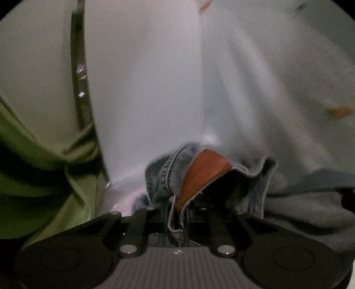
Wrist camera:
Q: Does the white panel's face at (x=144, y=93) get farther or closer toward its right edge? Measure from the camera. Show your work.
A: Normal (right, down, forward): [0.74, 0.21, -0.64]
Result: farther
